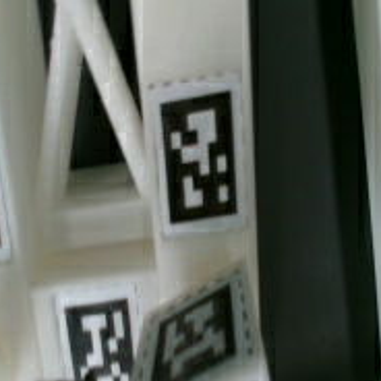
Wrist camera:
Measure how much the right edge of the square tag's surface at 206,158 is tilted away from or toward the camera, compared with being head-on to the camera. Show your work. Normal (right, down, forward): (-0.10, 0.21, -0.97)
Result: Toward by 3 degrees
